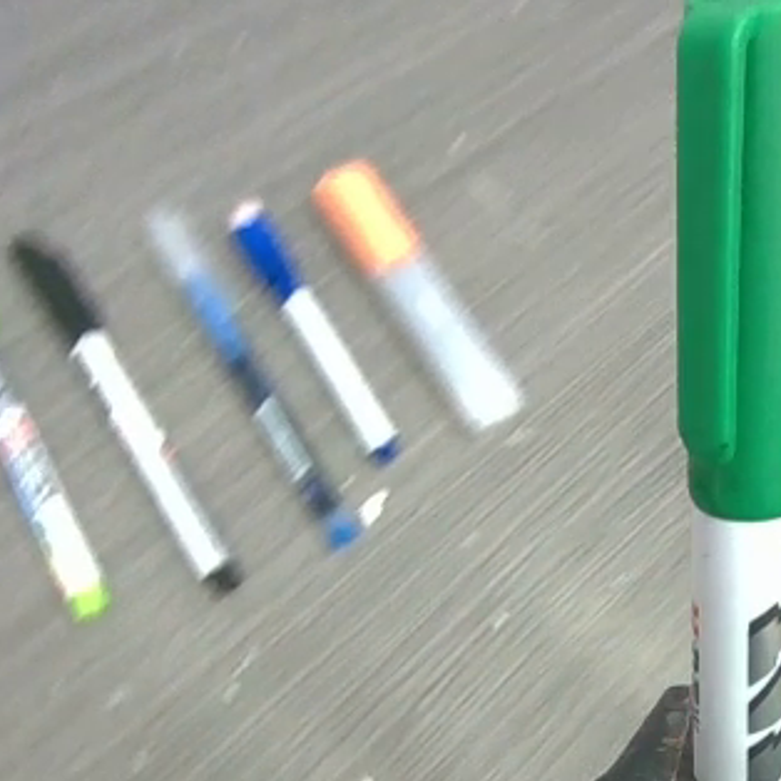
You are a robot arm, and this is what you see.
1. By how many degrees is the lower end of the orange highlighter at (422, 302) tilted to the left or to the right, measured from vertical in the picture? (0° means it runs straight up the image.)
34 degrees to the right
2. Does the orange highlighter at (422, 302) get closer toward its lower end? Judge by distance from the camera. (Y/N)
Y
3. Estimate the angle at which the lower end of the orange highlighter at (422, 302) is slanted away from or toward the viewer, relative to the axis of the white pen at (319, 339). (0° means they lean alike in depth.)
1 degree away from the viewer
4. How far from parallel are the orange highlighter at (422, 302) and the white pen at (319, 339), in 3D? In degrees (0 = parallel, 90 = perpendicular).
2 degrees
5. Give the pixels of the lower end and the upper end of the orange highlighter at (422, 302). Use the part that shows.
(503, 421) and (331, 170)
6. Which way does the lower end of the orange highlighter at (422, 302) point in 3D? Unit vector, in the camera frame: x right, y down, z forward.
(0.51, 0.80, -0.32)
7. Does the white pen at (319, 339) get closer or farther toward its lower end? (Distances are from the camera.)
Closer
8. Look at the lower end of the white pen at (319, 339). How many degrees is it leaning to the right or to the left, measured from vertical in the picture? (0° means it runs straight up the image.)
32 degrees to the right
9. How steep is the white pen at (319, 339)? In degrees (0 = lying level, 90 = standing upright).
2 degrees
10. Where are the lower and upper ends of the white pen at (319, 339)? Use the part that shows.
(394, 459) and (236, 206)
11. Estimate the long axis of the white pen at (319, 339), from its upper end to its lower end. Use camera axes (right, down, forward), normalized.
(0.48, 0.82, -0.33)
